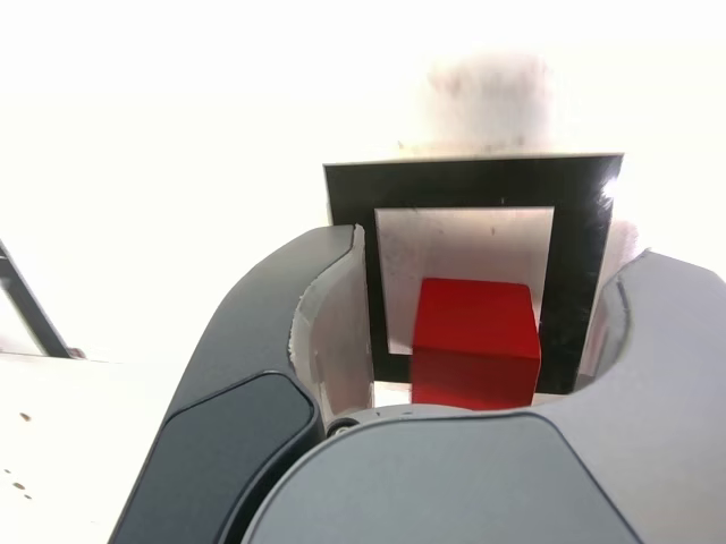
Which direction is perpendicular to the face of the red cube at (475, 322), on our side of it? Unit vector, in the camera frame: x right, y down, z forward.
x=-0.07, y=-0.83, z=-0.56
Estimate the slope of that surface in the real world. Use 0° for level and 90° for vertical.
88°.
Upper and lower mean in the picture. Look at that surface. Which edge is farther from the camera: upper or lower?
Upper.
